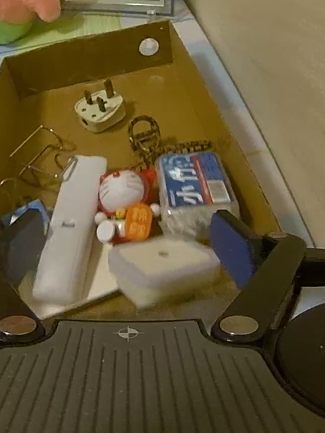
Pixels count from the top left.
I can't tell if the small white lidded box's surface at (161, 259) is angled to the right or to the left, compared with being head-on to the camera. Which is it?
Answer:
to the left
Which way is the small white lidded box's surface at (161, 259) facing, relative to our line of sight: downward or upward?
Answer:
upward
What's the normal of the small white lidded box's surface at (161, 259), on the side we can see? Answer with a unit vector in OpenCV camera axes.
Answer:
[-0.09, -0.90, -0.42]
